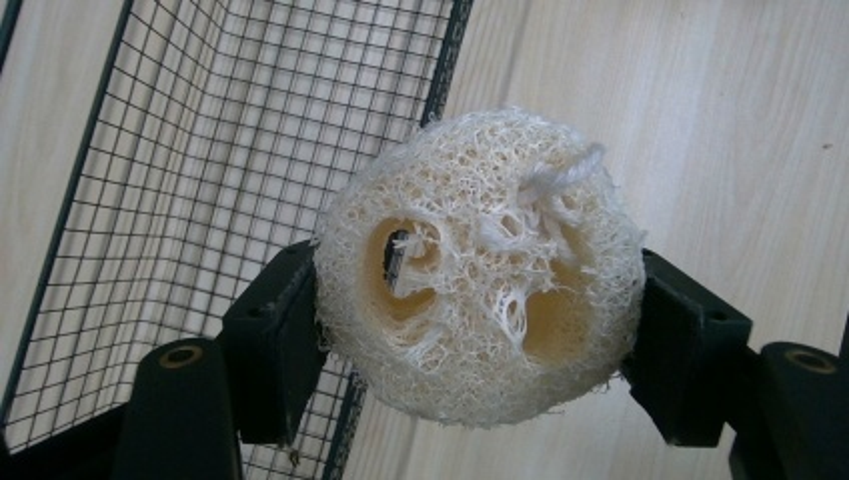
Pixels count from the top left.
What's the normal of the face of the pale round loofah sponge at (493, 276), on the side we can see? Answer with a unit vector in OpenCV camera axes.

(0.03, 0.06, -1.00)

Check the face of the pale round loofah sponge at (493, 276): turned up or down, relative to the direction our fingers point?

Up.

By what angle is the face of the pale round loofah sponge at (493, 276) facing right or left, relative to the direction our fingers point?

Right by 2°.

